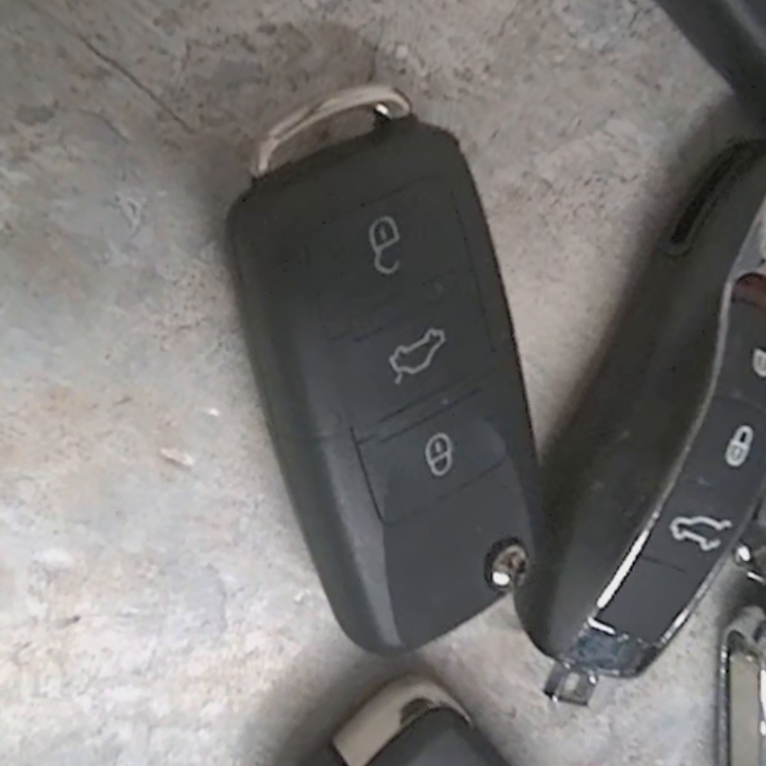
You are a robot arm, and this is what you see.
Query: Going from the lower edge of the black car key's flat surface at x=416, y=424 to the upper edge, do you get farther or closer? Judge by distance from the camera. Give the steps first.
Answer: Normal (right, down, forward): x=0.48, y=0.27, z=-0.83
Result: closer
